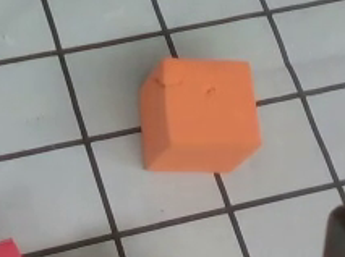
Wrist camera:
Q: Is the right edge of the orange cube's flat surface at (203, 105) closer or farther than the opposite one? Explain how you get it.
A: Normal (right, down, forward): x=0.26, y=-0.33, z=-0.91
Result: Farther
